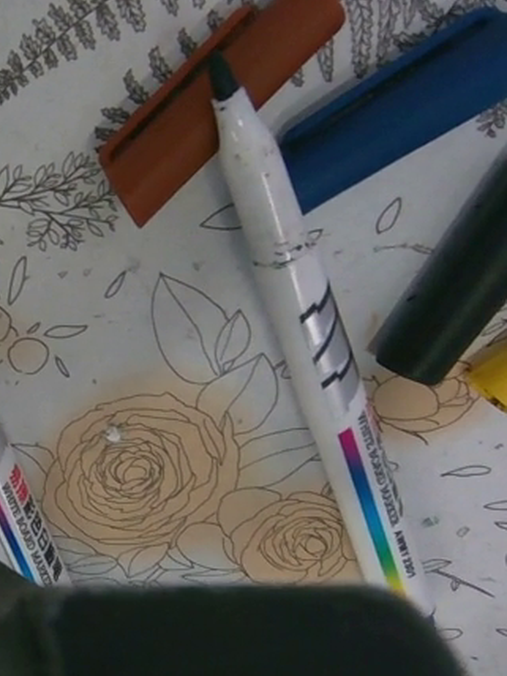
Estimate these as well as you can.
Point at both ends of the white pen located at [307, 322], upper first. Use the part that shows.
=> [217, 52] and [403, 613]
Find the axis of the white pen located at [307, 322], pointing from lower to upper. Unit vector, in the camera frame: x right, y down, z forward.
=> x=-0.27, y=-0.81, z=-0.52
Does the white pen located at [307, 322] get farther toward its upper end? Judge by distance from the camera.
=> no
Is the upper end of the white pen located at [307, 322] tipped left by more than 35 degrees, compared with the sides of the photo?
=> no
